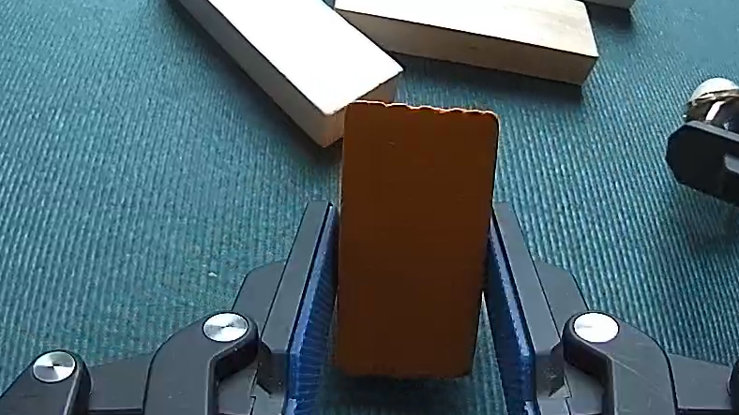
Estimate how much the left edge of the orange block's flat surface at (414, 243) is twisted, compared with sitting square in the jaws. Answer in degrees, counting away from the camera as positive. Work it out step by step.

Normal (right, down, forward): (-0.04, 0.26, -0.96)
Line between the fingertips: (1.00, 0.01, -0.05)
Result: -1

